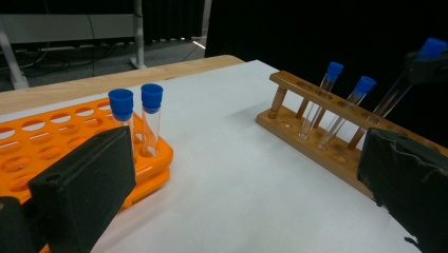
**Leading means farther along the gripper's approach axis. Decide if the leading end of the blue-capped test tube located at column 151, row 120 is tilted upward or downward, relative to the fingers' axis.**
Down.

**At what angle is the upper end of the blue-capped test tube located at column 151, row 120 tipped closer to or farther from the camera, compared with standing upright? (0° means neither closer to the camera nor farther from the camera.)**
3° closer.

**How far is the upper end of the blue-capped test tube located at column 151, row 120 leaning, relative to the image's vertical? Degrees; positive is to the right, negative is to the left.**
3

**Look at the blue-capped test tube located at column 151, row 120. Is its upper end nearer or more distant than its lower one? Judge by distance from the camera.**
Nearer.

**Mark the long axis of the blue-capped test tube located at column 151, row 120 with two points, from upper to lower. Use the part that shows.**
column 152, row 83 and column 149, row 156

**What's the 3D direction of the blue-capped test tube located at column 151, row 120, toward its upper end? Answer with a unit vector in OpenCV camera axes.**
(0.23, -0.76, -0.61)

